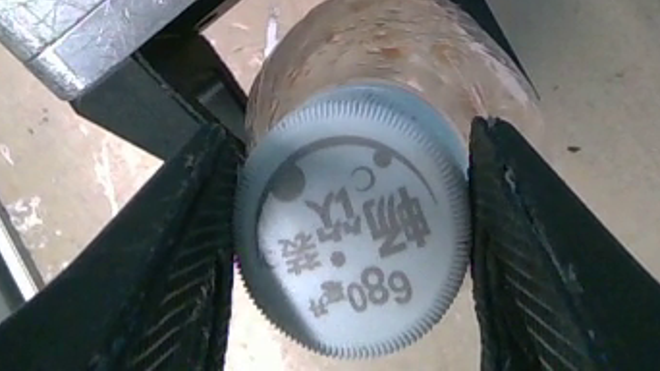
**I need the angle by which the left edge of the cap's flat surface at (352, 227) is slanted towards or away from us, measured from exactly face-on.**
1° away from us

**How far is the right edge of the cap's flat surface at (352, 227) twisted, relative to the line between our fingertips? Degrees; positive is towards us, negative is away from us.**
1

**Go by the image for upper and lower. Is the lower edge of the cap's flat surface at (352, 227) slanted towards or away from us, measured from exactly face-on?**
away from us

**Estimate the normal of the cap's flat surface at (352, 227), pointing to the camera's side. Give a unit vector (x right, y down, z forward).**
x=-0.05, y=0.32, z=-0.95

